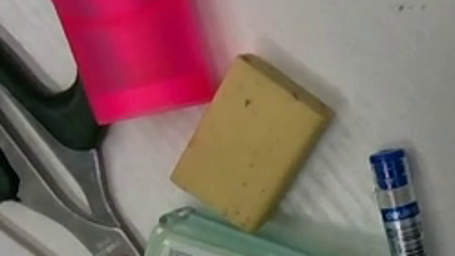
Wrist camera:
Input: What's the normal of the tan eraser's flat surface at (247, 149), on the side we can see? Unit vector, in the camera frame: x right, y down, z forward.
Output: x=-0.36, y=0.12, z=-0.93
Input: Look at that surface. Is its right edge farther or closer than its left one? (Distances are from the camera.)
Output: closer
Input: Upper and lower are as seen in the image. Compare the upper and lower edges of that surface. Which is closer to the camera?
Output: upper
